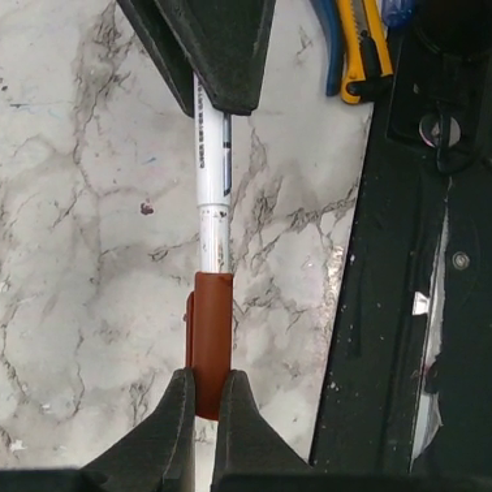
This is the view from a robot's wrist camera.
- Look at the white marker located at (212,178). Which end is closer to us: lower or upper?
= lower
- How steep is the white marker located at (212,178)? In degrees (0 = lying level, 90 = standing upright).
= 16 degrees
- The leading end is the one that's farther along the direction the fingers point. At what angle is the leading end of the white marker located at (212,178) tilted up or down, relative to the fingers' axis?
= 43 degrees up
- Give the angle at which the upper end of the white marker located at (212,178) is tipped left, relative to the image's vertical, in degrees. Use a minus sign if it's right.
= 3
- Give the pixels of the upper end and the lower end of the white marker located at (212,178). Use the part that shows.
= (208,75) and (217,273)
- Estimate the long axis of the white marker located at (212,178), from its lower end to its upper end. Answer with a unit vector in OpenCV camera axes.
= x=-0.04, y=-1.00, z=0.08
